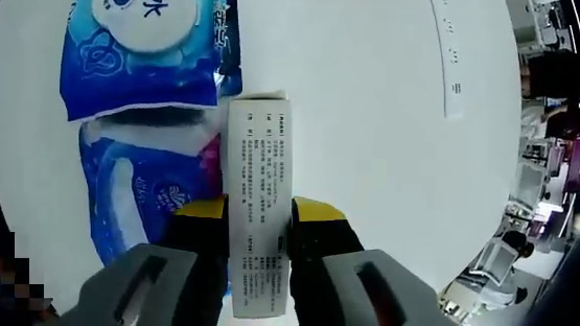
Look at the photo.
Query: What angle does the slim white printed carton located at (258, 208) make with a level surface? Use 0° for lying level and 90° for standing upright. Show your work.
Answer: Ends: upper (259, 94); lower (257, 318)
Axis, lower to upper (right, down, forward): (-0.01, -1.00, -0.03)
Up: (0.32, 0.25, -0.92)
Result: 13°.
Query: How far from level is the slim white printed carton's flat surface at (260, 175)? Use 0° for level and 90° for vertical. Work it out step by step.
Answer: Normal (right, down, forward): (0.20, 0.00, -0.98)
Up: (0.32, 0.25, -0.92)
Result: 16°.
